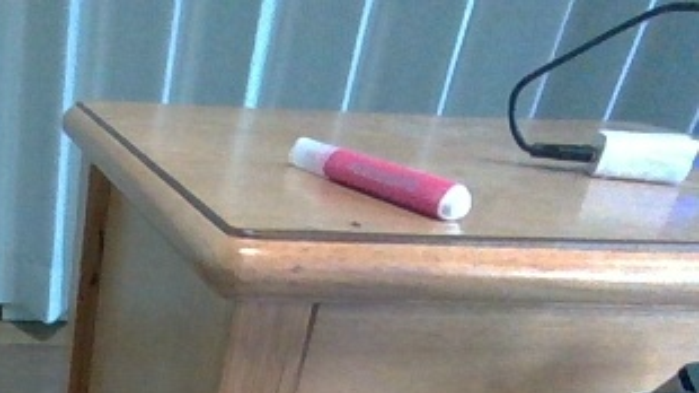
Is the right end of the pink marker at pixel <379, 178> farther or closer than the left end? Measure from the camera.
Closer.
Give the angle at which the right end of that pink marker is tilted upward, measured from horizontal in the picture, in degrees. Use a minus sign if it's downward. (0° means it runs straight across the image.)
-19
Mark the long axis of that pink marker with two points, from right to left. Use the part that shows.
<470, 208> and <292, 149>
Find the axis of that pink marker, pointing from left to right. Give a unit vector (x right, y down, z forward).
(0.56, 0.24, -0.79)
